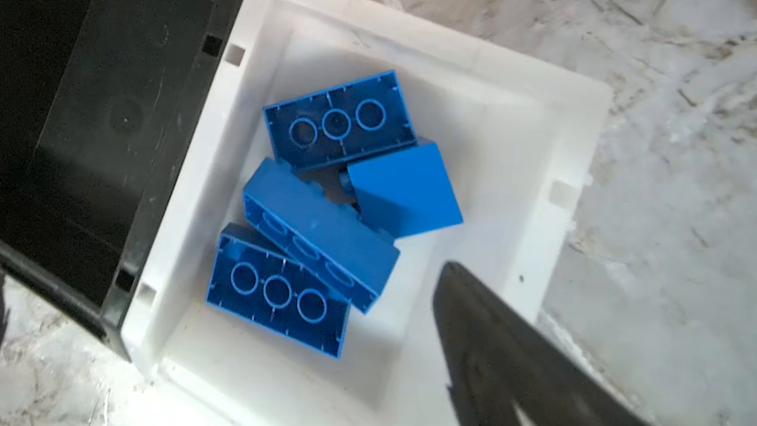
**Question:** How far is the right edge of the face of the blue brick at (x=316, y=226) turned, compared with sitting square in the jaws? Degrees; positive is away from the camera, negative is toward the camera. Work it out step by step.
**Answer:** Normal (right, down, forward): [0.24, -0.35, -0.91]
Line between the fingertips: [0.94, -0.06, 0.33]
Result: -3

